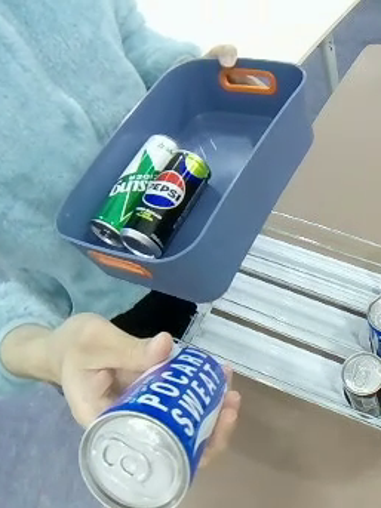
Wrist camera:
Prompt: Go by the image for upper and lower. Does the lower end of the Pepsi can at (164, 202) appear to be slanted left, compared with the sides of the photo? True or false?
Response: True.

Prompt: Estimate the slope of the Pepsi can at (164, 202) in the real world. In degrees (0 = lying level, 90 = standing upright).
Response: 2 deg.

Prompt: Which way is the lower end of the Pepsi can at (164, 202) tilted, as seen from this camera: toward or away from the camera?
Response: Toward.

